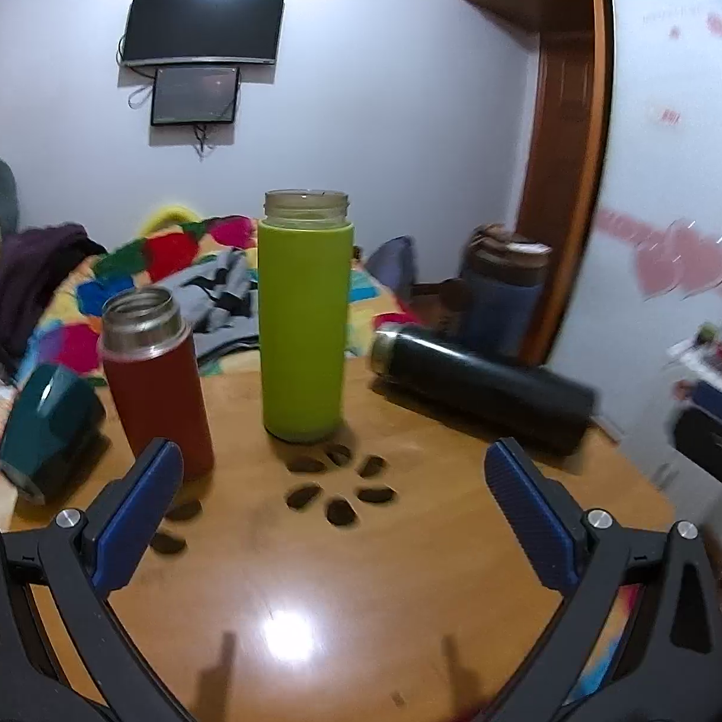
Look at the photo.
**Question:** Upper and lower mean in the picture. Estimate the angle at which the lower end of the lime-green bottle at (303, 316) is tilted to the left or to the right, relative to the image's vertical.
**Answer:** 3° left

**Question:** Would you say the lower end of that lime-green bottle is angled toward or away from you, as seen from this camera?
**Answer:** away

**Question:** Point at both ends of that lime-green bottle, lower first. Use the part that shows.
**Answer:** (298, 442) and (311, 190)

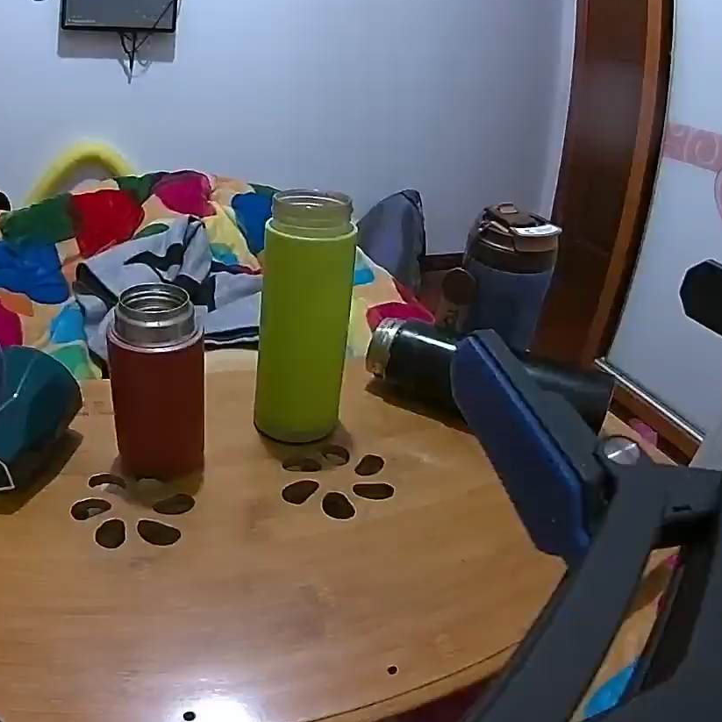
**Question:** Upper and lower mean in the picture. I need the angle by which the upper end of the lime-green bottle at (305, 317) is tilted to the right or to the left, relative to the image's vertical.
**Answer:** 3° right

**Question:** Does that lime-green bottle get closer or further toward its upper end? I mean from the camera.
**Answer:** closer

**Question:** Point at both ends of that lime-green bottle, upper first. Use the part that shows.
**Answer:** (310, 190) and (298, 442)

